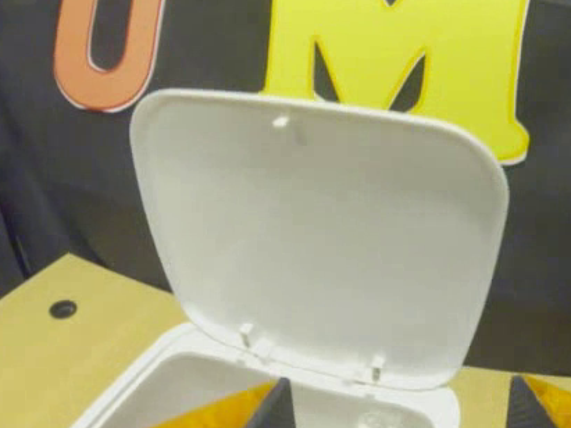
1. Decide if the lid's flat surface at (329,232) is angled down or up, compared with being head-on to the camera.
down
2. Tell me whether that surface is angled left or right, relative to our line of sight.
left
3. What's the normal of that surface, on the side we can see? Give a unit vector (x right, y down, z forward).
[-0.41, 0.49, -0.77]
